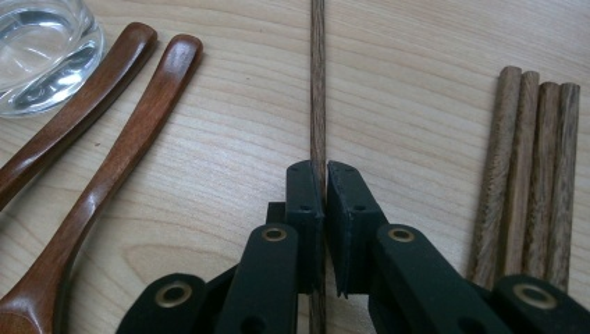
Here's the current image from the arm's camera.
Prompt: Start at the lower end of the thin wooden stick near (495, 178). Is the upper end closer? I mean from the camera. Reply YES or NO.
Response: NO

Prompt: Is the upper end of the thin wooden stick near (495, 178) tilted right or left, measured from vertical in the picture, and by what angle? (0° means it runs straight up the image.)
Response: right by 9 degrees

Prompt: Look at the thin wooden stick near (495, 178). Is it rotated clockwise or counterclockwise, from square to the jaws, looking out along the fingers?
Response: clockwise

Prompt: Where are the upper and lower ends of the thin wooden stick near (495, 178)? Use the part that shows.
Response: (512, 67) and (478, 285)

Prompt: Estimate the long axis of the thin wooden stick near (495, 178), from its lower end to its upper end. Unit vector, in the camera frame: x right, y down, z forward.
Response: (0.36, -0.87, 0.33)

